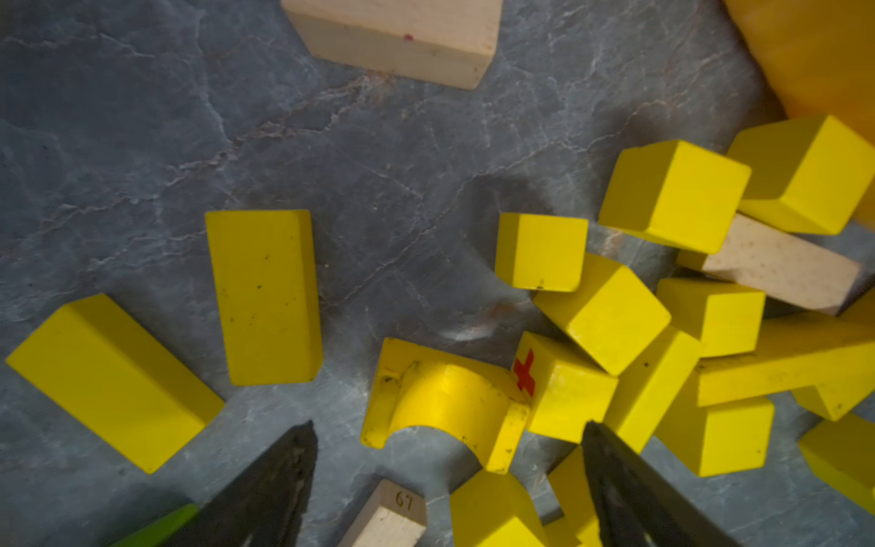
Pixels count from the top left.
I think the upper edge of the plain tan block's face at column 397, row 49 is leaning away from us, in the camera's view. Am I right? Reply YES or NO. NO
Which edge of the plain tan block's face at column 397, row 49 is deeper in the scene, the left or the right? left
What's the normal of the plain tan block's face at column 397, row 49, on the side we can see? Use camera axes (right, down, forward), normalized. [-0.14, 0.97, 0.18]
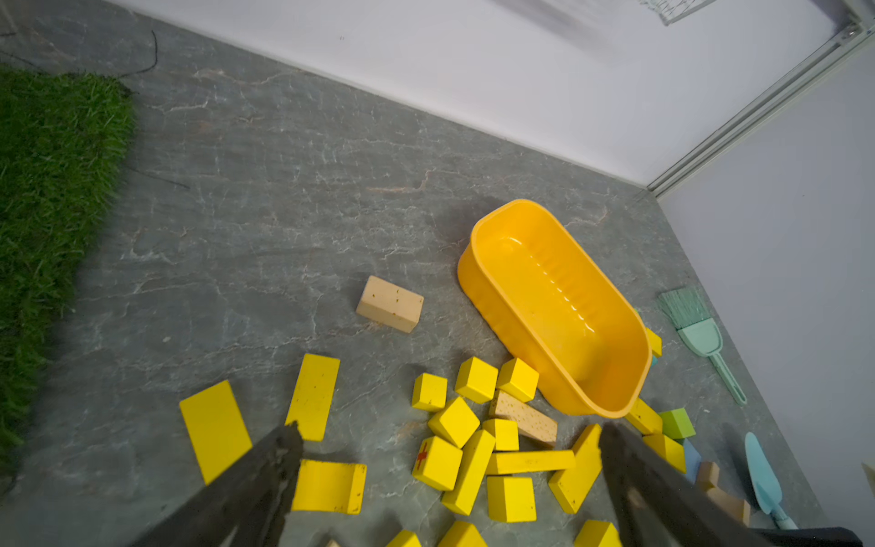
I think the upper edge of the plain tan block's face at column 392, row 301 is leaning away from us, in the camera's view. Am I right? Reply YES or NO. YES
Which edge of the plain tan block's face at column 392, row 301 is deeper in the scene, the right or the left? right
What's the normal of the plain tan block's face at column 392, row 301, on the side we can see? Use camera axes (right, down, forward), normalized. [0.38, -0.47, -0.80]
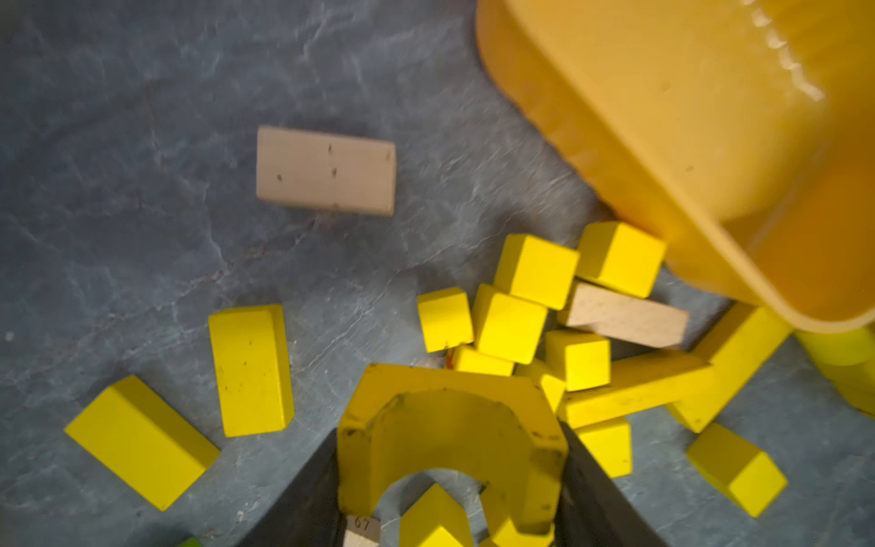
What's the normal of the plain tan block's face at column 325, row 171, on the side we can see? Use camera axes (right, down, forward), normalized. [0.10, 0.12, -0.99]
